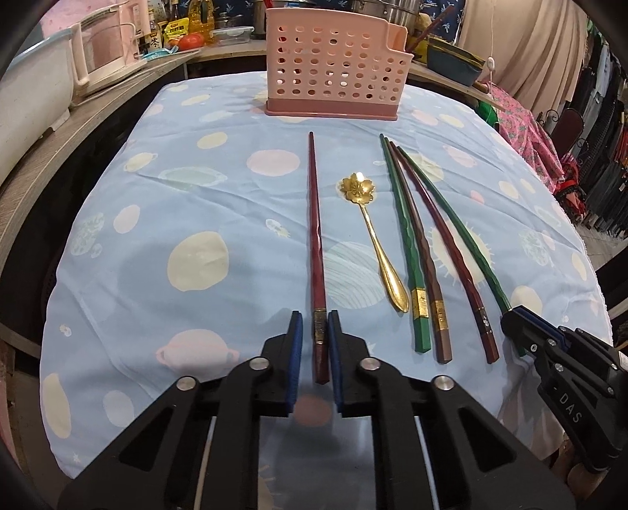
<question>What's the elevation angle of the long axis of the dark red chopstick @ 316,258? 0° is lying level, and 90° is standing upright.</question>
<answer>1°</answer>
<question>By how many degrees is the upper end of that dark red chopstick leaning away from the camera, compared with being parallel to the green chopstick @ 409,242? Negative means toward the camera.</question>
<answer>-1</answer>
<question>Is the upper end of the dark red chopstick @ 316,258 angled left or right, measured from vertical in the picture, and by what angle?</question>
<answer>left by 3°</answer>
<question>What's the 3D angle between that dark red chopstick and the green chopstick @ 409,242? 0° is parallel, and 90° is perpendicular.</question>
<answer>6°</answer>
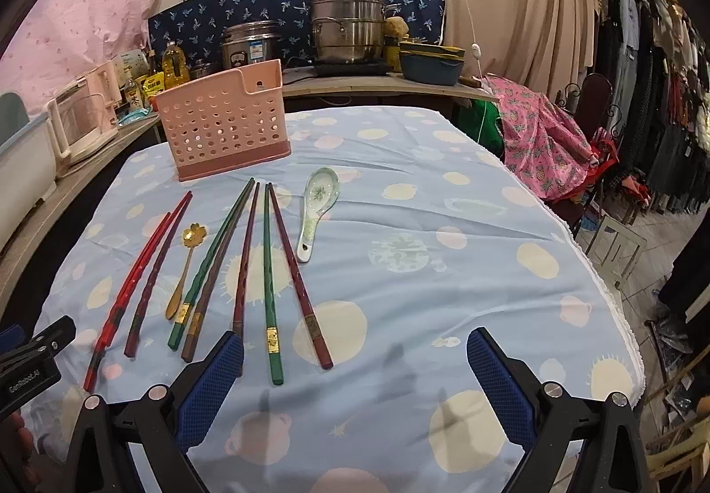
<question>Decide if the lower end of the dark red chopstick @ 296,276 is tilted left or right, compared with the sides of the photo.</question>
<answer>right</answer>
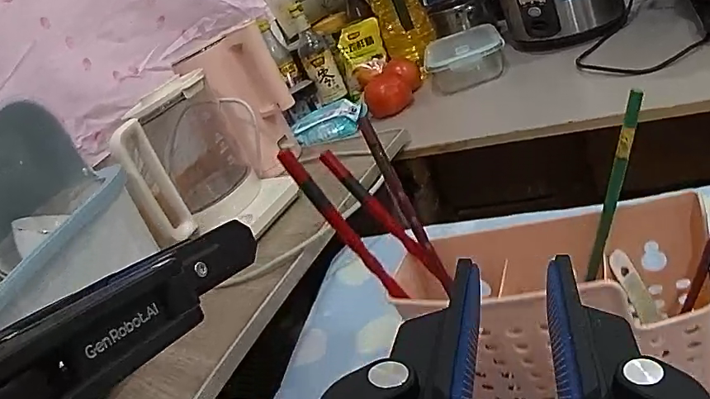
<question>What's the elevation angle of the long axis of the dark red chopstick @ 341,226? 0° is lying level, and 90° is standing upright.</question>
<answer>78°</answer>
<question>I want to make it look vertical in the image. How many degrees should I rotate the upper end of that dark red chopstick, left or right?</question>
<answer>turn it right by 39°</answer>
